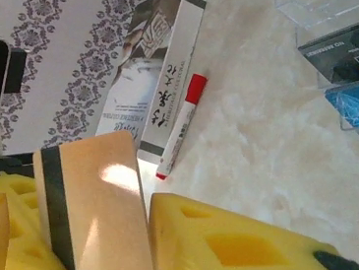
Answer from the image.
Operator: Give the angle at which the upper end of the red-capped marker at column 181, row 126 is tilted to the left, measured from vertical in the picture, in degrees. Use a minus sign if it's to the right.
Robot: -22
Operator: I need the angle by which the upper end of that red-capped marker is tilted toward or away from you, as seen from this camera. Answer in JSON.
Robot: {"direction": "toward", "degrees": 2}
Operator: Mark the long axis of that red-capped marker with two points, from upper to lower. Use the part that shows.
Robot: column 201, row 74 and column 160, row 179
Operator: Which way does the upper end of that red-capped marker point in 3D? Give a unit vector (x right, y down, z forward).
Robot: x=0.38, y=-0.92, z=-0.05
